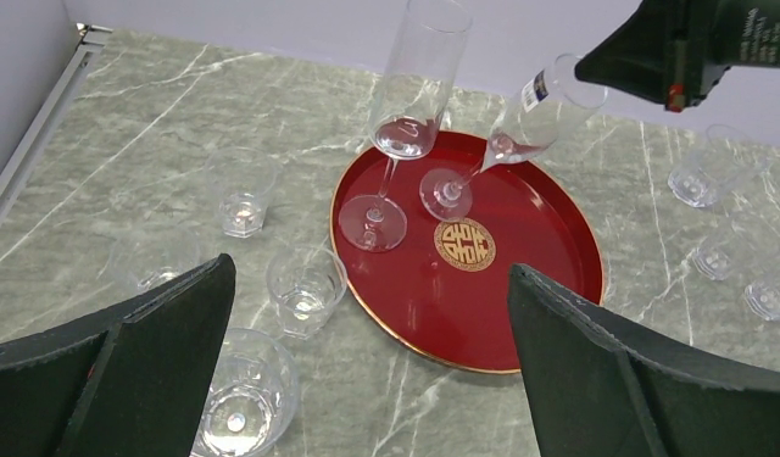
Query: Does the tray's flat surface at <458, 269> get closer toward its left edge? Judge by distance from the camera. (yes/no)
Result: Yes
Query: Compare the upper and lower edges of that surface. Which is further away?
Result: The upper edge
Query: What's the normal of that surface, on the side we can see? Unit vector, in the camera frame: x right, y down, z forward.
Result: [0.23, -0.57, -0.79]
